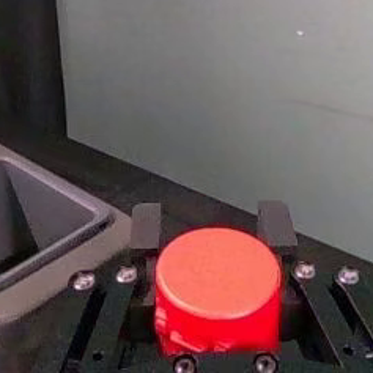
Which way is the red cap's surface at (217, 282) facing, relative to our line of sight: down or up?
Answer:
Up
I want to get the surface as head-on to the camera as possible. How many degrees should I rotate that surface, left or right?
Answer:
Turn it right by 1°
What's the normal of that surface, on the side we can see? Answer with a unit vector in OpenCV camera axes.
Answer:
(-0.03, -0.84, -0.54)
